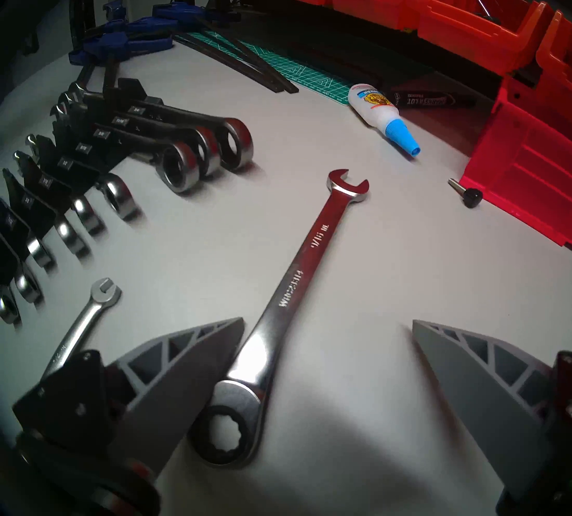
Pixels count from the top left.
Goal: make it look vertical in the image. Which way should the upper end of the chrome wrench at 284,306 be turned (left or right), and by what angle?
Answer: turn it left by 26°
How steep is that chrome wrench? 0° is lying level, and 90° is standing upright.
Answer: 3°
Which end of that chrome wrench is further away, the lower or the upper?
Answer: upper
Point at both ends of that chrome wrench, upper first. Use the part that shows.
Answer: 352,172 and 207,461
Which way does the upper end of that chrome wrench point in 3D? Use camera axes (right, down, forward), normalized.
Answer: [0.42, -0.74, 0.53]
